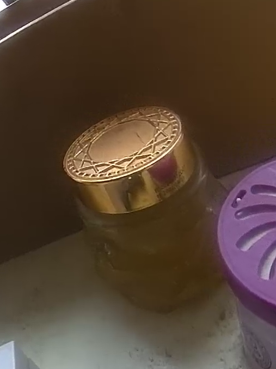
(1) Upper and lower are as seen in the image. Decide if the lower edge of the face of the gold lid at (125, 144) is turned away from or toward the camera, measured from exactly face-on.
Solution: toward
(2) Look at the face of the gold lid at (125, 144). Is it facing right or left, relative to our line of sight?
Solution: left
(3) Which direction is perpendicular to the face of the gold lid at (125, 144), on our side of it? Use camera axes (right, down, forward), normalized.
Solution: (-0.35, -0.76, -0.55)
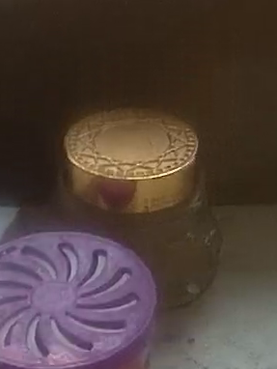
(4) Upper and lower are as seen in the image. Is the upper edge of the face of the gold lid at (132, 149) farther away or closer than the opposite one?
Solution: farther away
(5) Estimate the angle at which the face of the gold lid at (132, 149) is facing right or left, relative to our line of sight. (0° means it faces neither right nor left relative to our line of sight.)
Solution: 0°
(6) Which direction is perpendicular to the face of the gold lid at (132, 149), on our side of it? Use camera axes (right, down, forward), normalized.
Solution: (0.01, -0.81, -0.59)
